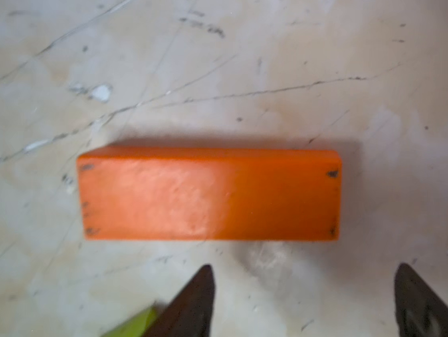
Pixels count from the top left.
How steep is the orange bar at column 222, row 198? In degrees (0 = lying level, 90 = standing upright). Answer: 0 deg
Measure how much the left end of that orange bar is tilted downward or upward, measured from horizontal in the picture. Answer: 1 deg up
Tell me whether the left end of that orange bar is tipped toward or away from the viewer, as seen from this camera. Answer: Away
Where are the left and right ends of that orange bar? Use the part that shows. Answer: column 70, row 195 and column 342, row 200
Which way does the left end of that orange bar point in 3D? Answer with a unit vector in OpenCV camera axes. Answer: [-0.97, -0.04, 0.22]
